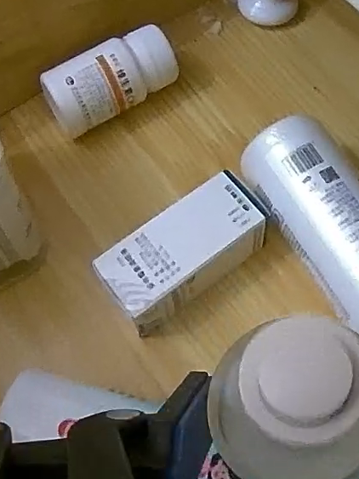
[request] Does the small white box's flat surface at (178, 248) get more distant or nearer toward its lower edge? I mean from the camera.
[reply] nearer
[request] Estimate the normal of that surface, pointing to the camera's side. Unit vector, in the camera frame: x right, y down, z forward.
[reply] x=-0.06, y=-0.40, z=-0.92
